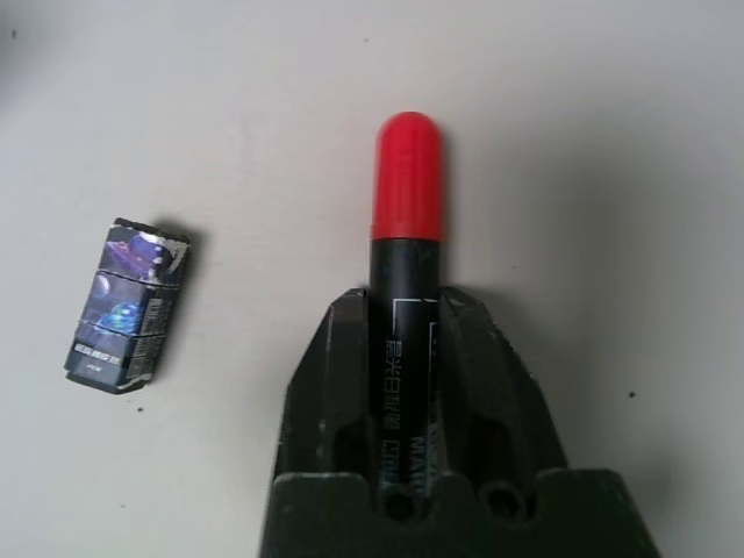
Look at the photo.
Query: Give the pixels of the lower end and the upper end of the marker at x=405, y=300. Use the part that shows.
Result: x=403, y=494 and x=407, y=113
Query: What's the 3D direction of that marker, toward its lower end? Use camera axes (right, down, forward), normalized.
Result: [-0.02, 1.00, -0.09]
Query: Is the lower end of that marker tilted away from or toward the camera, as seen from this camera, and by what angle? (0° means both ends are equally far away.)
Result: 3° toward
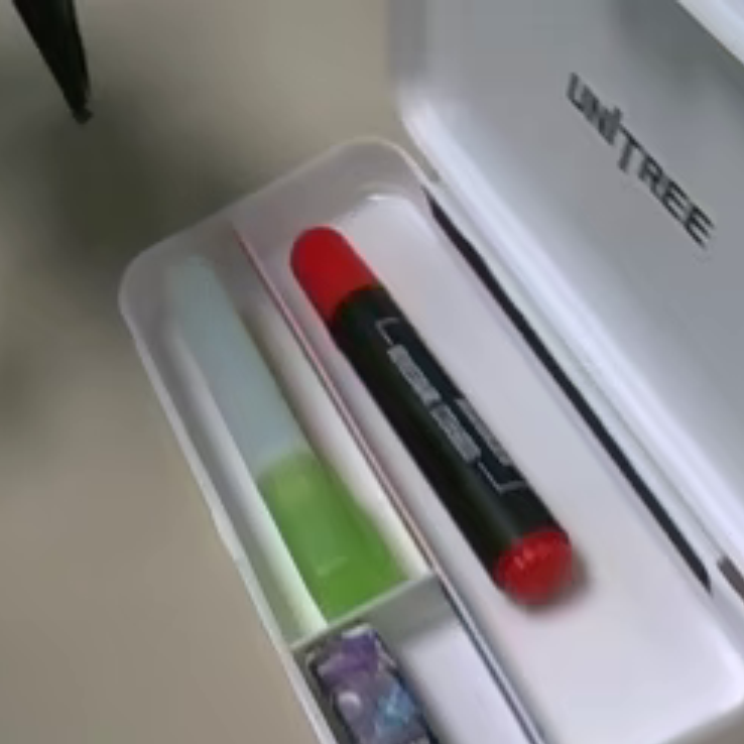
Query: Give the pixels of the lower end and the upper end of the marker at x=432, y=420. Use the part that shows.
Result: x=555, y=596 and x=302, y=235
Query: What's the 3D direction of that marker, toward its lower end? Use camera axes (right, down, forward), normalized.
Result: [0.43, 0.60, -0.68]
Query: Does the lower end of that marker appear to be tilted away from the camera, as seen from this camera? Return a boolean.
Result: false
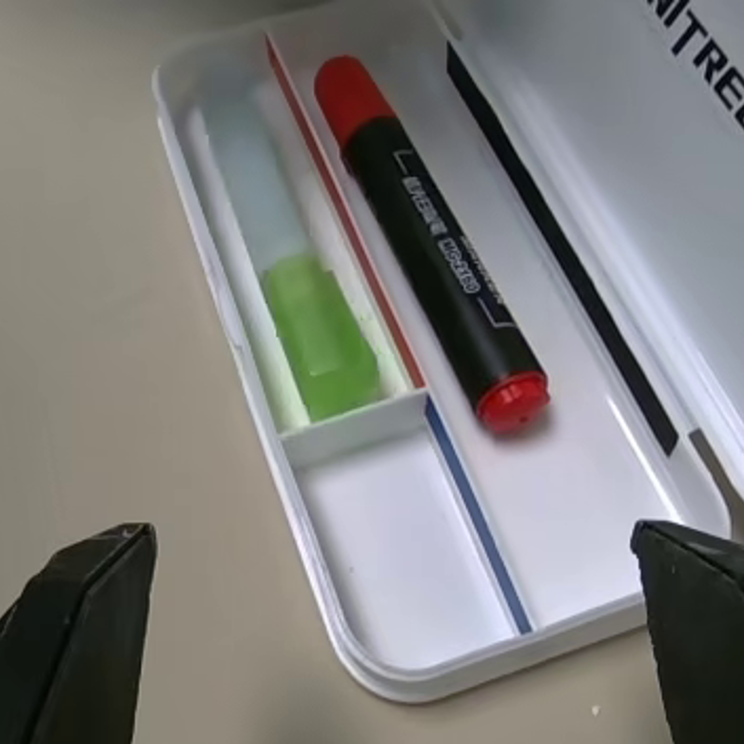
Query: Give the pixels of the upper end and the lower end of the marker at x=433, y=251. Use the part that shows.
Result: x=330, y=61 and x=527, y=425
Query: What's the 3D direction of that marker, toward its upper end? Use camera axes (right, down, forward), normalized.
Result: [-0.36, -0.78, 0.51]
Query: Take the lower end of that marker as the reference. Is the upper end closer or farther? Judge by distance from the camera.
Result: farther
